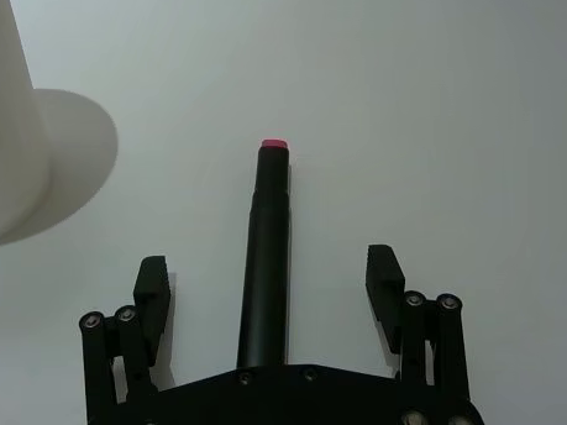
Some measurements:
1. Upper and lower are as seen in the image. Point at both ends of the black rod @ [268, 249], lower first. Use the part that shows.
[261, 369] and [274, 139]
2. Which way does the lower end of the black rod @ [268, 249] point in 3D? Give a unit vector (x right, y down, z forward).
[-0.03, 0.81, -0.58]
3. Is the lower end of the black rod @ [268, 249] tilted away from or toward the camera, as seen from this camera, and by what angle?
33 deg toward the camera
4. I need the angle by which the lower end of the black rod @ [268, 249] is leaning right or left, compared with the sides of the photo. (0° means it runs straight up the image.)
3 deg left
